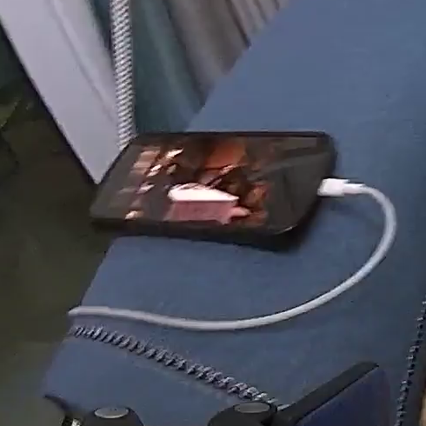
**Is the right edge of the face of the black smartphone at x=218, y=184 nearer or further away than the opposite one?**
Nearer

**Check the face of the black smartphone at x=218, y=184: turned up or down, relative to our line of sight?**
Up

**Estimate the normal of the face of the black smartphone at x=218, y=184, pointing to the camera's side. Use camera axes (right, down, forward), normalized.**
(-0.40, -0.67, -0.63)

